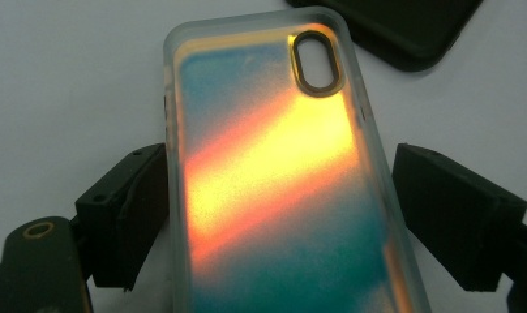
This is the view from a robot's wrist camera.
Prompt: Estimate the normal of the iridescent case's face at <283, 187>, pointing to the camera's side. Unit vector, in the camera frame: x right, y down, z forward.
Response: (-0.02, -0.29, -0.96)

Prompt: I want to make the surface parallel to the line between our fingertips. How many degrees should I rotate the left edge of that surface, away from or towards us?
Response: Turn it towards us by 4 degrees

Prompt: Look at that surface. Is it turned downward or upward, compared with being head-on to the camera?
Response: Up

